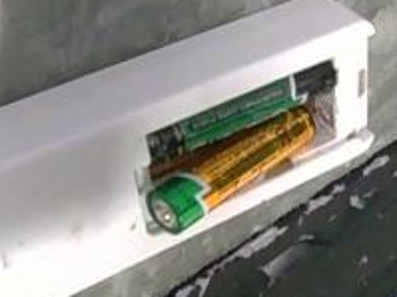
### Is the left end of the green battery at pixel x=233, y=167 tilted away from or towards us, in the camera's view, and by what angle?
34 degrees towards us

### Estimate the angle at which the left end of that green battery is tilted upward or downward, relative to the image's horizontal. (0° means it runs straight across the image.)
32 degrees downward

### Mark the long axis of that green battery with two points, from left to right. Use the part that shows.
x=152, y=218 and x=313, y=117

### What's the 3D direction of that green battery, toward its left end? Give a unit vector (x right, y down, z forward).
(-0.73, 0.43, -0.53)

